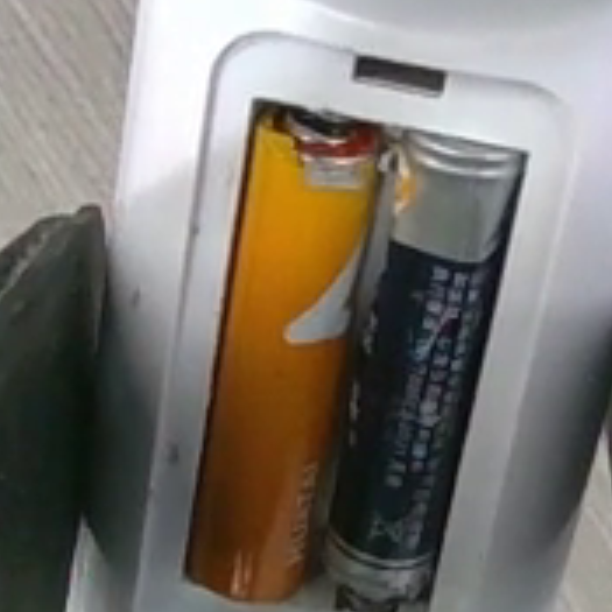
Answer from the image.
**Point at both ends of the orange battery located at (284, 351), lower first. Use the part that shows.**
(246, 602) and (320, 113)

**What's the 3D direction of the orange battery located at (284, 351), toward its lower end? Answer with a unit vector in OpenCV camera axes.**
[-0.14, 0.91, 0.39]

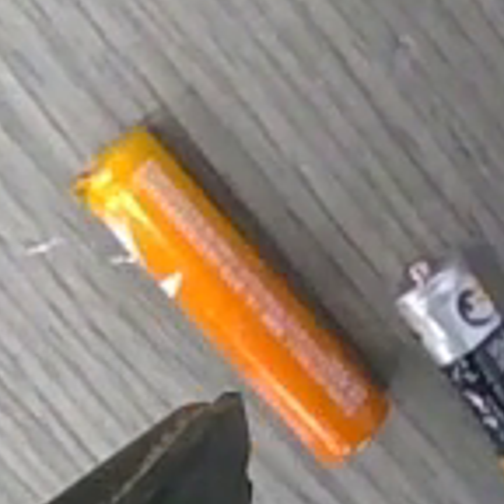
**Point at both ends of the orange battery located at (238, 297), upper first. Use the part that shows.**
(105, 151) and (367, 439)

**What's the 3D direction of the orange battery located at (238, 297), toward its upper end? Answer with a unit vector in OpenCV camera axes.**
[-0.66, -0.75, -0.05]

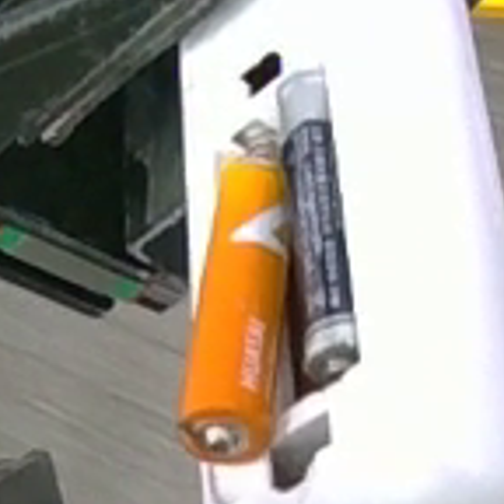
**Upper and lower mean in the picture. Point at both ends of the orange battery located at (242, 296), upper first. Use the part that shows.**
(260, 127) and (225, 464)

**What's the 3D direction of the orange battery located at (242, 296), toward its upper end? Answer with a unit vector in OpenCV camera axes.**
[0.08, -0.79, 0.61]

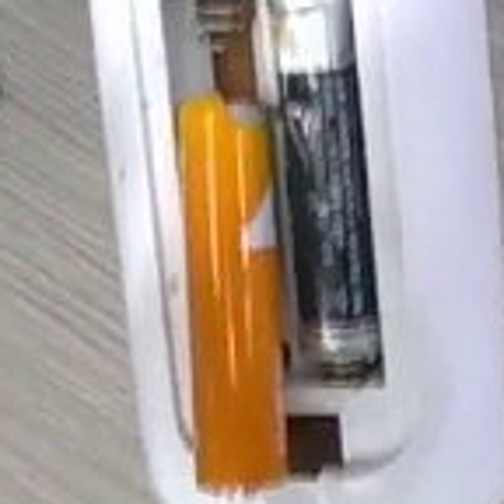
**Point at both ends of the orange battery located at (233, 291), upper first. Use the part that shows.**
(227, 95) and (239, 492)

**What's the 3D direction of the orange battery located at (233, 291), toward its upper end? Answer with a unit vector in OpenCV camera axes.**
[-0.03, -0.98, -0.20]

